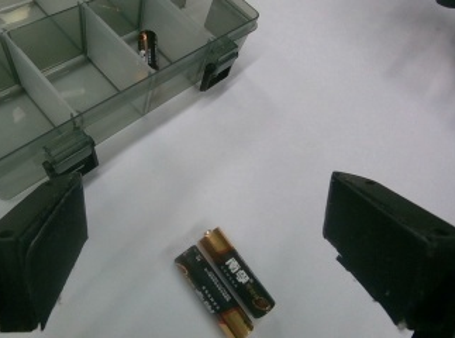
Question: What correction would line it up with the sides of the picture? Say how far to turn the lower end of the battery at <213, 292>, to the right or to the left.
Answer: Turn it 38 degrees left

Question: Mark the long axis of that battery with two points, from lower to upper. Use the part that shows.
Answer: <247, 335> and <183, 253>

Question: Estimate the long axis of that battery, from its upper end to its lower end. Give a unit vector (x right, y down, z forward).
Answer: (0.65, 0.75, -0.15)

